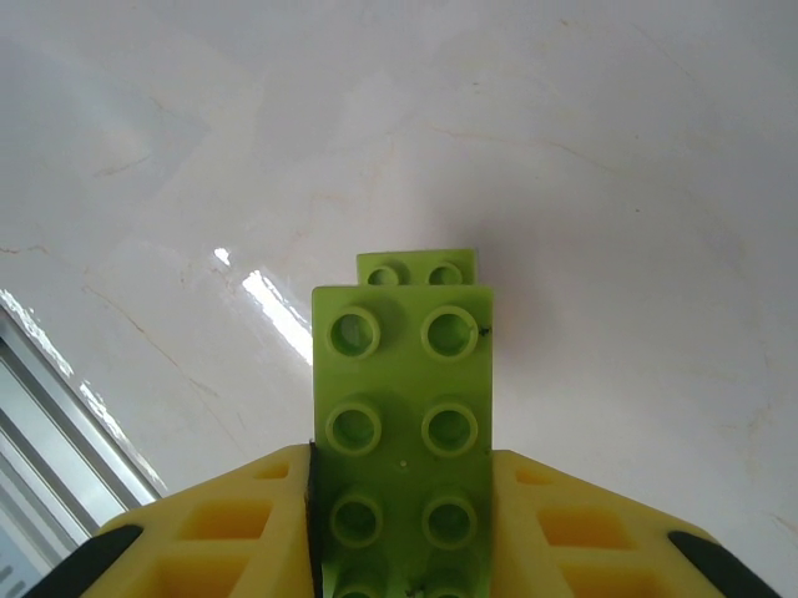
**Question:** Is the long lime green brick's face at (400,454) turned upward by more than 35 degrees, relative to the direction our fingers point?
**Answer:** no

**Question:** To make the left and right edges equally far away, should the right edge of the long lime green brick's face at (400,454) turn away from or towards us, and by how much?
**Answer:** turn it away from us by 2 degrees

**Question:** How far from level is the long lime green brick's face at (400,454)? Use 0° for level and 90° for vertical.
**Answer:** 11 degrees

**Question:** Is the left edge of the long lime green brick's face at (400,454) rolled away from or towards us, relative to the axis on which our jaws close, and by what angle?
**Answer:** away by 2 degrees

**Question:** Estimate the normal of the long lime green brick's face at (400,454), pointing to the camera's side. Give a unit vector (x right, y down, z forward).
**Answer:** x=-0.03, y=0.03, z=-1.00

